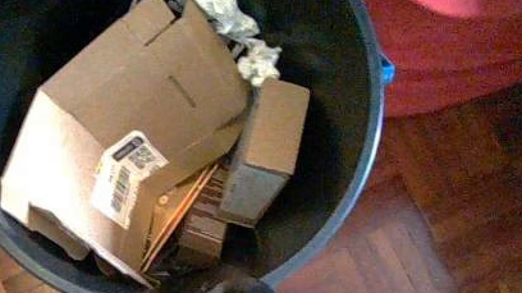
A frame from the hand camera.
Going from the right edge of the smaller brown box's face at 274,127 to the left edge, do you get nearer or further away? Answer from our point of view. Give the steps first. Normal (right, down, forward): [0.15, -0.42, -0.90]
Result: nearer
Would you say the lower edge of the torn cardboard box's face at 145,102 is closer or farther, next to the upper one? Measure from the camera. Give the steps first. Normal (right, down, forward): [0.19, 0.55, -0.81]
Result: farther
